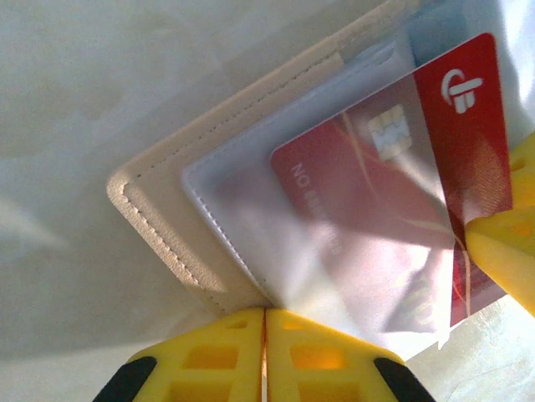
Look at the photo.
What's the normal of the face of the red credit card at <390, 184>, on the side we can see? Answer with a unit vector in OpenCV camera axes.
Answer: (0.17, 0.40, -0.90)
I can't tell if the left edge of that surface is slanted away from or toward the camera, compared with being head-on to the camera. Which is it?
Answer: toward
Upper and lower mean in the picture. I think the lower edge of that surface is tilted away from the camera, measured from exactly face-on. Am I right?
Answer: yes
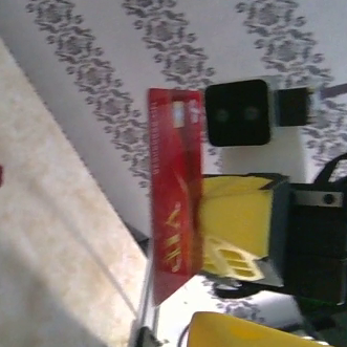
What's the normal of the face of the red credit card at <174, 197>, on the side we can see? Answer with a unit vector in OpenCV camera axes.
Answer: (0.89, 0.00, -0.46)
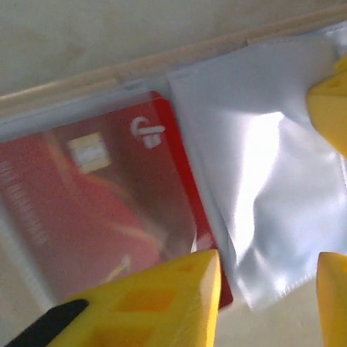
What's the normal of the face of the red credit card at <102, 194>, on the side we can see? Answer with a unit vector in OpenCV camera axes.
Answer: (-0.03, 0.26, -0.97)
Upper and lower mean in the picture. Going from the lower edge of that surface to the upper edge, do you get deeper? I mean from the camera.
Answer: no
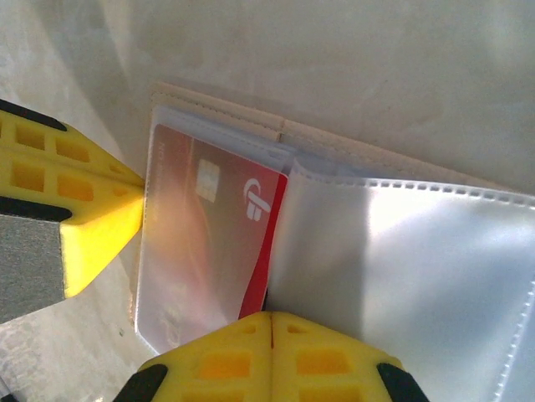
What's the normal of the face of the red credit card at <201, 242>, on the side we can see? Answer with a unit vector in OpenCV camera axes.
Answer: (-0.61, 0.14, -0.78)
